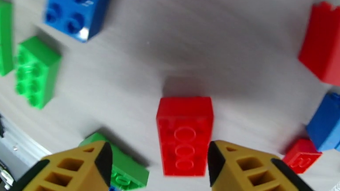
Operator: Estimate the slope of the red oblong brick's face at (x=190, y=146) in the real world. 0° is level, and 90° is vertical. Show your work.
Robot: Normal (right, down, forward): (-0.08, 0.55, -0.83)
Up: (-0.10, 0.55, -0.83)
Result: 1 degree
